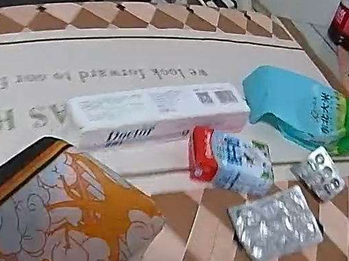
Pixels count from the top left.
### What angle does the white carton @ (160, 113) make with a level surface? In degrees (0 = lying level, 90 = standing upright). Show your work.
Ends: right (247, 101); left (71, 128)
Axis, left to right (right, down, forward): [0.85, -0.16, 0.50]
Up: [0.30, -0.67, -0.68]
Result: 1°

